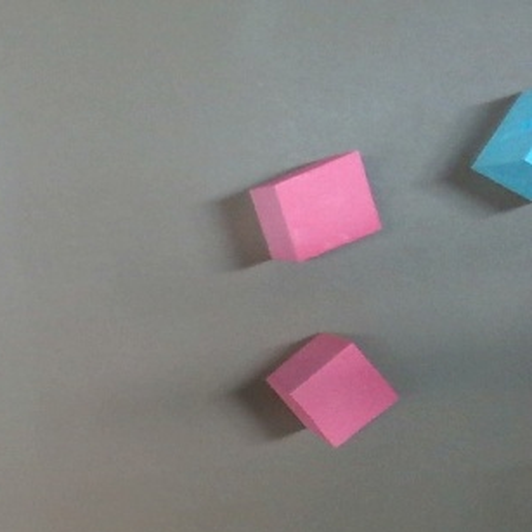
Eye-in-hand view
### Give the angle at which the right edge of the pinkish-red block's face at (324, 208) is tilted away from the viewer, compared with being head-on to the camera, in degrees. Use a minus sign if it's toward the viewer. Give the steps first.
Normal (right, down, forward): (0.33, 0.06, -0.94)
Result: 23

